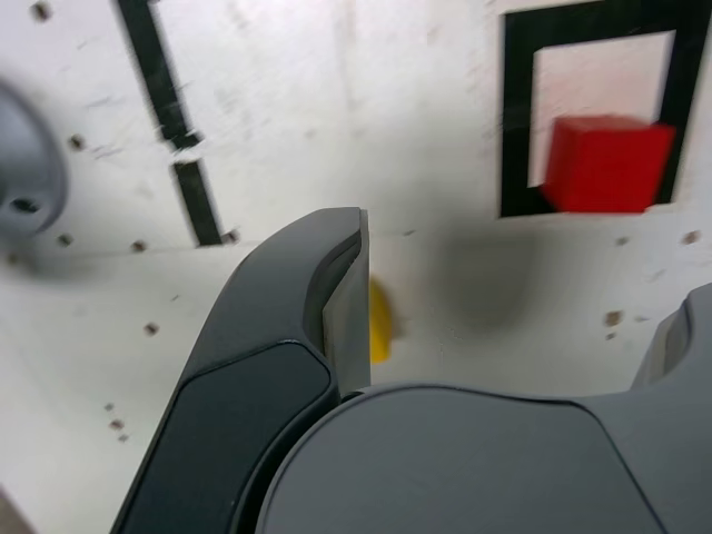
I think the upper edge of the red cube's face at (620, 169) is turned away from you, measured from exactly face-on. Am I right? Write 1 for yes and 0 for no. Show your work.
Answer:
Normal (right, down, forward): x=-0.14, y=0.51, z=-0.85
Result: 0
